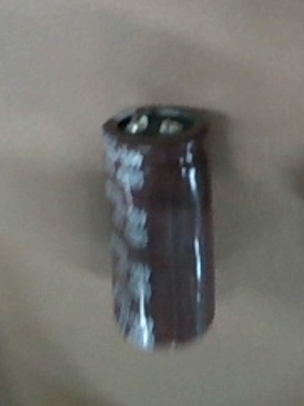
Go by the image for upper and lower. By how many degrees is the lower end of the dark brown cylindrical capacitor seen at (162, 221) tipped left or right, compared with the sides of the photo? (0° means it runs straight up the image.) 1° right
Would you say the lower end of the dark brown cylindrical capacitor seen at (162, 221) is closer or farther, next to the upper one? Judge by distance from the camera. farther
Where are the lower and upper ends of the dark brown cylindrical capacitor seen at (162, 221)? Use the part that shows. (164, 347) and (160, 106)
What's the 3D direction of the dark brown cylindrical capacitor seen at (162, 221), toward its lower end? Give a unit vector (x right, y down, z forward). (0.02, 0.89, 0.46)
